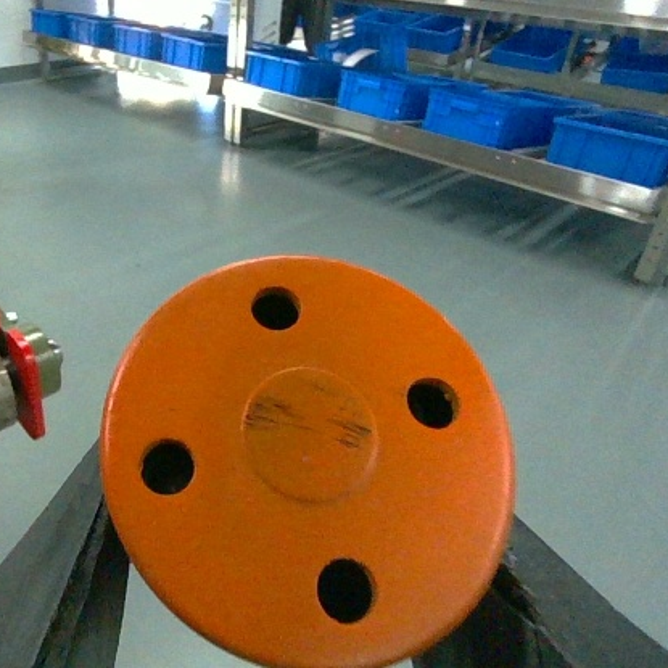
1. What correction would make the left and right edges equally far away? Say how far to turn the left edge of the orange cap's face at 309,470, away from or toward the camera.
turn it away from the camera by 7 degrees
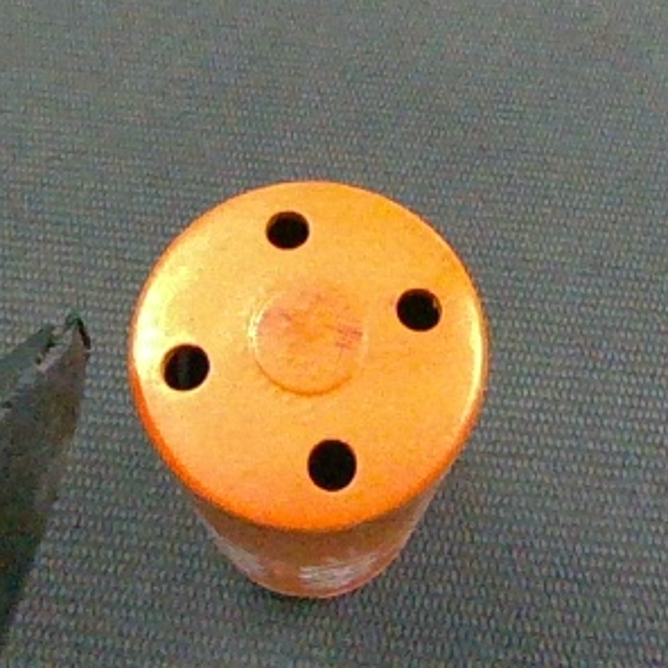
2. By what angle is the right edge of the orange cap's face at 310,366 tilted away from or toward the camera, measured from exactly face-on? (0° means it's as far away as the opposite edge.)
away from the camera by 3 degrees
